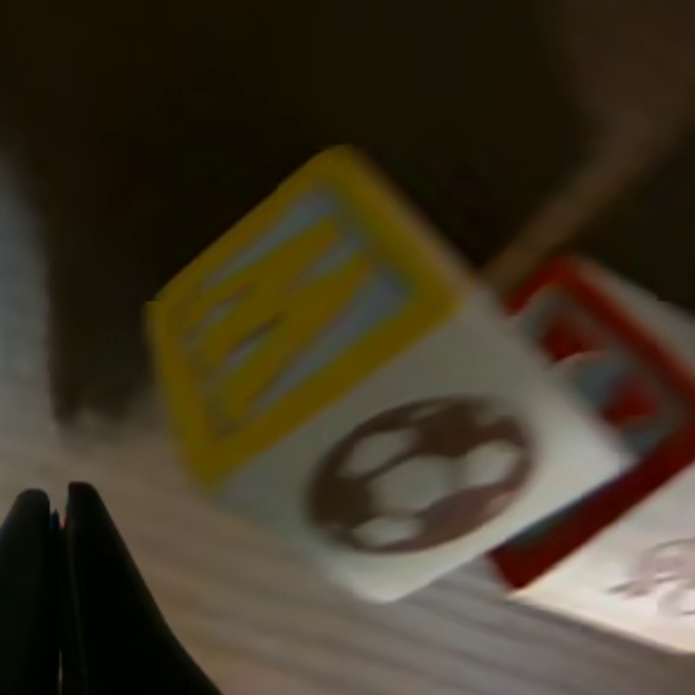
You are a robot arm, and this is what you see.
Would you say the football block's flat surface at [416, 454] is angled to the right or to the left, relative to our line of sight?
right
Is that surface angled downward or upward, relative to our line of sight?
down
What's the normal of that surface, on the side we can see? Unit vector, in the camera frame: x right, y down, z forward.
x=0.29, y=0.51, z=-0.81
